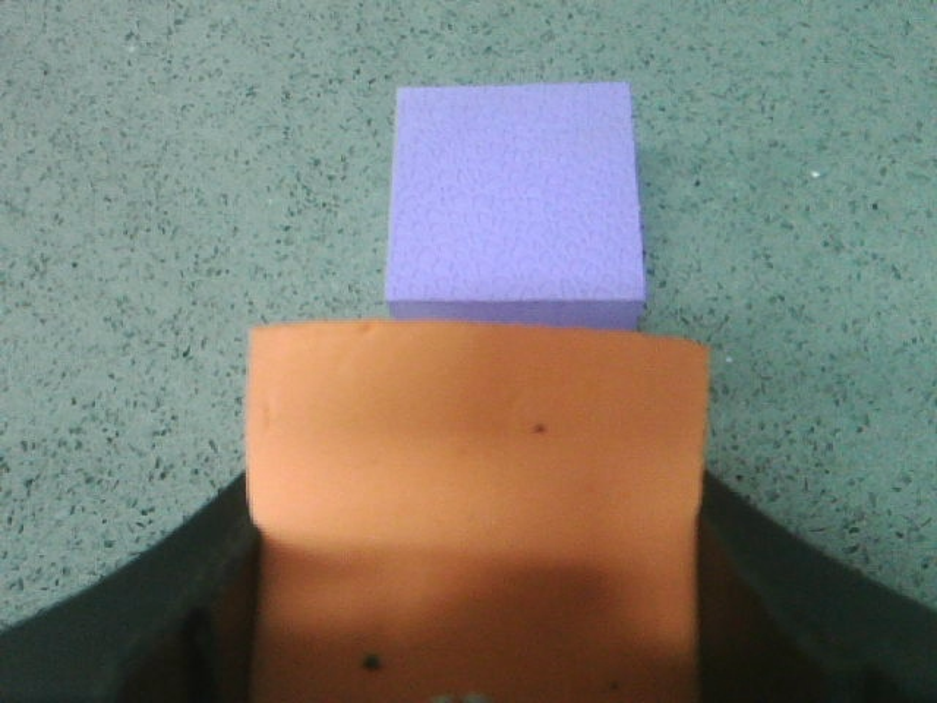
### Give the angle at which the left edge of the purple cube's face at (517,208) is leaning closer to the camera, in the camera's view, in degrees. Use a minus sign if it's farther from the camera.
-1

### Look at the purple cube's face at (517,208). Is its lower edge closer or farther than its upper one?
closer

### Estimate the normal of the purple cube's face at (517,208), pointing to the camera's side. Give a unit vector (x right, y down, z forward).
[-0.08, -0.34, -0.94]

